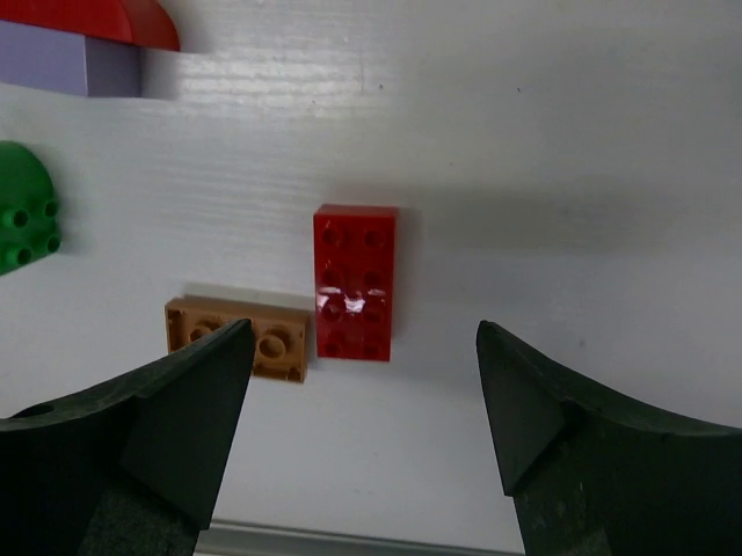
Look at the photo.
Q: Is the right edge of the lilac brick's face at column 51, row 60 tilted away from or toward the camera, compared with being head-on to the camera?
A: toward
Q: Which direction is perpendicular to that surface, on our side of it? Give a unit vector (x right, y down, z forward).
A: (-0.11, 0.39, -0.91)
